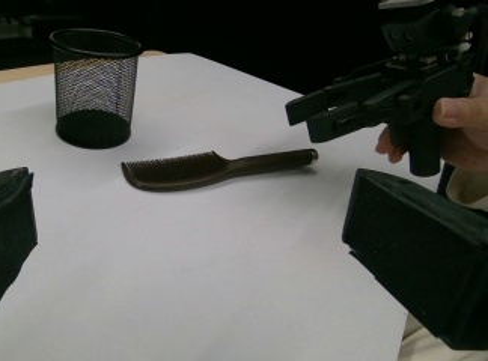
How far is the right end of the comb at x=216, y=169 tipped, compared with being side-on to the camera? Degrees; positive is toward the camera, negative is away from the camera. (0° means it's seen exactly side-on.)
-29
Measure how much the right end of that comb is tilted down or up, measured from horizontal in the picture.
Up by 6 degrees.
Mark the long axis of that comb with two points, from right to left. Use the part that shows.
x=317, y=158 and x=123, y=179
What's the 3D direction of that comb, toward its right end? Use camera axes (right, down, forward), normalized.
x=0.85, y=-0.10, z=0.52
